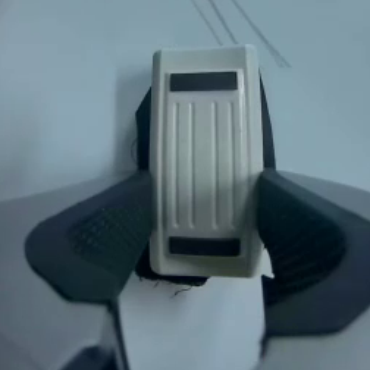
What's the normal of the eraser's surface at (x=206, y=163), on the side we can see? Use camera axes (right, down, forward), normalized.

x=-0.16, y=0.22, z=-0.96

